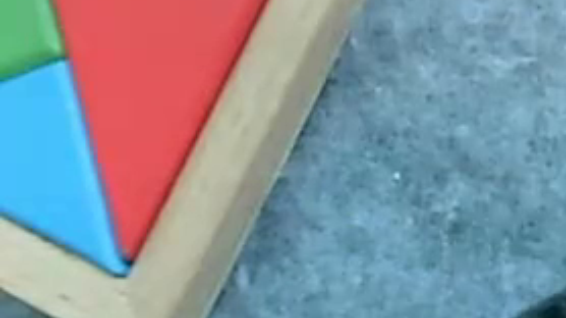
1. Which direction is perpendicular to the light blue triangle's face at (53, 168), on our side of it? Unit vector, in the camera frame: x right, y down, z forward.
[-0.45, -0.09, -0.89]
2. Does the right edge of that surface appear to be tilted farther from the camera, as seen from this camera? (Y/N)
N
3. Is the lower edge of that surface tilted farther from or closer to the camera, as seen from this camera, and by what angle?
6 deg closer
